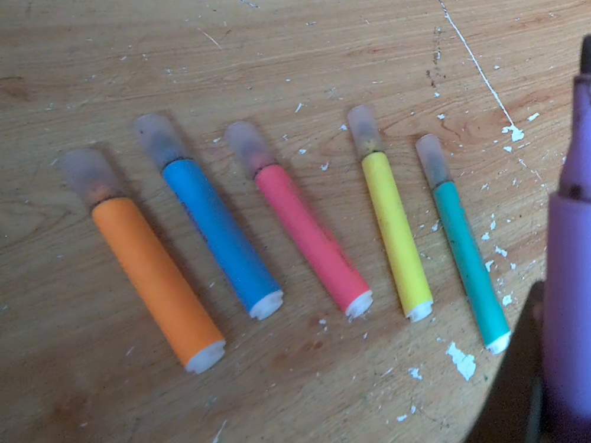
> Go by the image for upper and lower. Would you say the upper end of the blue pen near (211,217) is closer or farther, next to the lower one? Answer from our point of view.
farther
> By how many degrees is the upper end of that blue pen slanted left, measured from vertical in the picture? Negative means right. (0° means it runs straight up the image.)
33
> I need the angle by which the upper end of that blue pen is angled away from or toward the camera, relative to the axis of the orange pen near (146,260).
2° toward
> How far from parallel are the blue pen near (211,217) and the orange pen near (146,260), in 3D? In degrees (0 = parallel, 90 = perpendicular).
2°
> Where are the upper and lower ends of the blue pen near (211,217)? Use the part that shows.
(144,115) and (273,312)
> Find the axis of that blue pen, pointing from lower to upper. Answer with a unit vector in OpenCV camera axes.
[-0.53, -0.76, 0.39]
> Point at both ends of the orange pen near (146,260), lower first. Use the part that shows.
(209,367) and (81,147)
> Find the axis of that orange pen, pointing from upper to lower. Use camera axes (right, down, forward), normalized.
[0.52, 0.75, -0.42]
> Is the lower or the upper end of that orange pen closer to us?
lower
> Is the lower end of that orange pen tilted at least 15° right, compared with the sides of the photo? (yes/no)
yes
